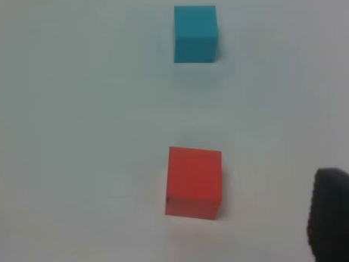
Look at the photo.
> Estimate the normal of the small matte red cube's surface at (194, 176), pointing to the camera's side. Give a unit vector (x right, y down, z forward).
x=0.05, y=-0.47, z=-0.88
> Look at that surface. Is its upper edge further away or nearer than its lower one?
Further away.
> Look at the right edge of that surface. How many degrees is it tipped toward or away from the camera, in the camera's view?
6° away from the camera.
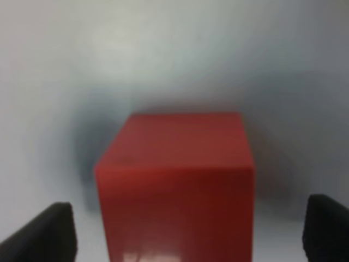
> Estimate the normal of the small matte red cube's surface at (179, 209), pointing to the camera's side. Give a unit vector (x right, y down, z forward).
x=-0.06, y=0.38, z=-0.92
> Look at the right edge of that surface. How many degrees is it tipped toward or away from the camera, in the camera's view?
3° toward the camera.
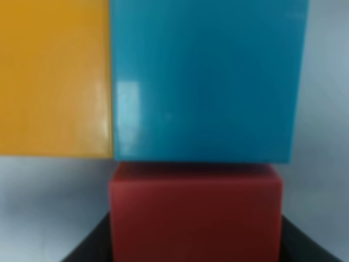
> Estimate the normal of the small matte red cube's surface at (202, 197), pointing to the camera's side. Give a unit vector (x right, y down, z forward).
x=0.03, y=0.02, z=-1.00
